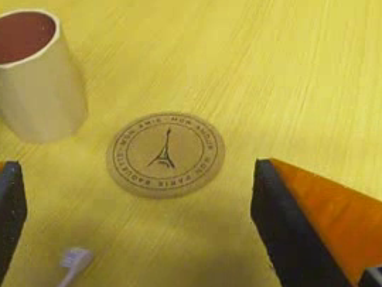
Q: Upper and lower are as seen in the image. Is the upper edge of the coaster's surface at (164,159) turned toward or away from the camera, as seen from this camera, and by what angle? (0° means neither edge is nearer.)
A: Away from the camera by 32°
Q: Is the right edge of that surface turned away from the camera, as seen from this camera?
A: No
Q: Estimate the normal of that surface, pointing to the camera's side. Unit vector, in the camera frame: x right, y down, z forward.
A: x=-0.10, y=-0.56, z=-0.82
